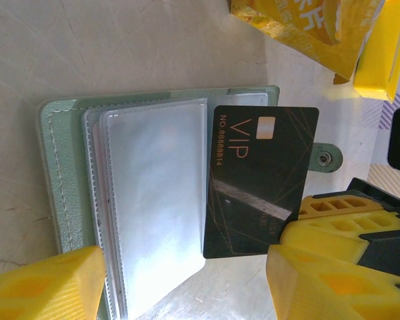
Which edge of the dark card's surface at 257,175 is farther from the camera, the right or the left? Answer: Right
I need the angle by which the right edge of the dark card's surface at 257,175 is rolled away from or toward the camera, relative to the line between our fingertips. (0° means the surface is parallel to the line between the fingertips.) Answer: Away by 6°
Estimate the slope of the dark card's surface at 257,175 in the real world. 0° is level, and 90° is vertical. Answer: 40°
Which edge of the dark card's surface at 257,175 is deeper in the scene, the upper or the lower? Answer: Lower
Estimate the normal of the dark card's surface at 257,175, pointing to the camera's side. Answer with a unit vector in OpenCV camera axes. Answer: (0.18, 0.34, -0.92)
